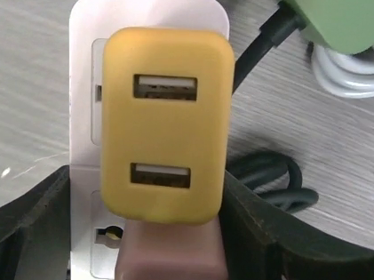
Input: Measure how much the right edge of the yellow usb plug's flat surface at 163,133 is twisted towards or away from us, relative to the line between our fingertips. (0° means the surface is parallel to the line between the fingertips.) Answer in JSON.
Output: {"direction": "towards", "degrees": 7}
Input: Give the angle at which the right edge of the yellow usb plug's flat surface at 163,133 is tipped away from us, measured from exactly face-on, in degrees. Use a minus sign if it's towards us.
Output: -4
